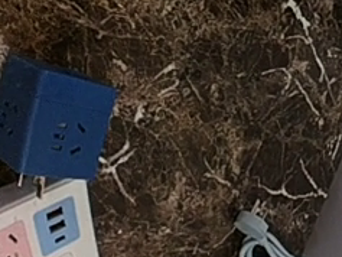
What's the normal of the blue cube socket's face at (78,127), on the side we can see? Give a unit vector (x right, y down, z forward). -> (0.66, 0.27, -0.70)
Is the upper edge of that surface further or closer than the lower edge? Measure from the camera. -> Closer
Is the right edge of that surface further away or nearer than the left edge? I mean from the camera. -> Further away
